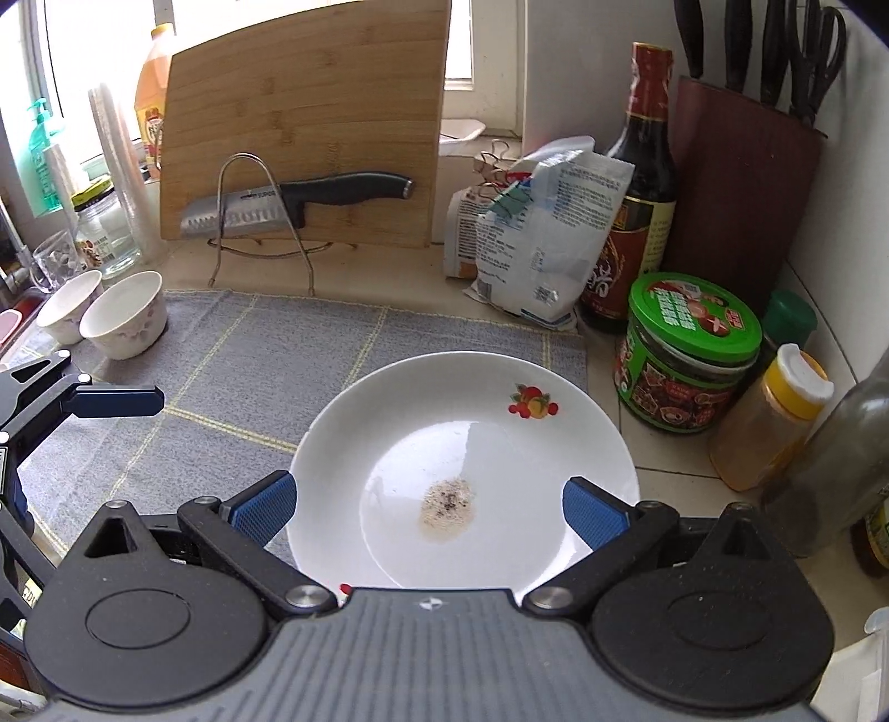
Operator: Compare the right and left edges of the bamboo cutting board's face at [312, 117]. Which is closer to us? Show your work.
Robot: Normal (right, down, forward): [-0.24, 0.36, -0.90]
Result: the right edge
